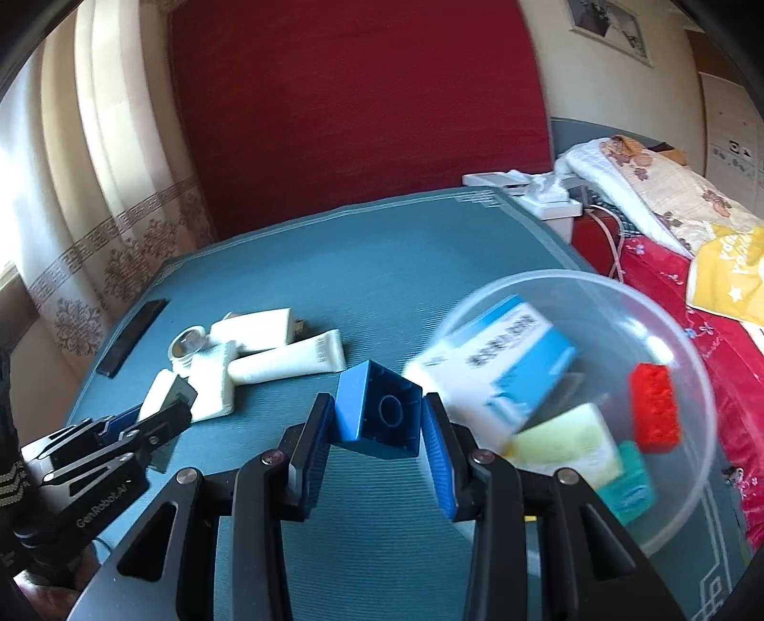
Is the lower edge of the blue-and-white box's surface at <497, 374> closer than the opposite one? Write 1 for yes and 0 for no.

1

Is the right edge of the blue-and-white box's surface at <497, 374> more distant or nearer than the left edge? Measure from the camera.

more distant

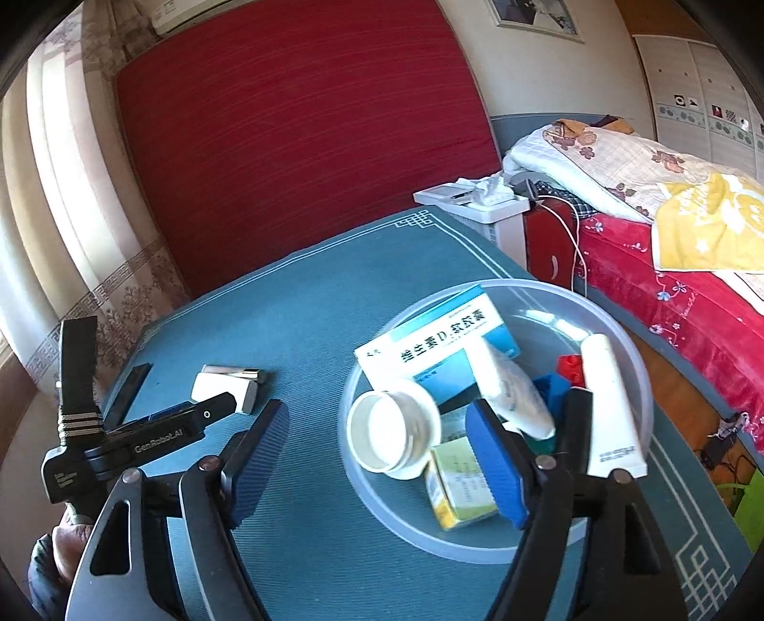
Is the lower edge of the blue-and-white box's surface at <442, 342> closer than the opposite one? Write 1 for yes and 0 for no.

1

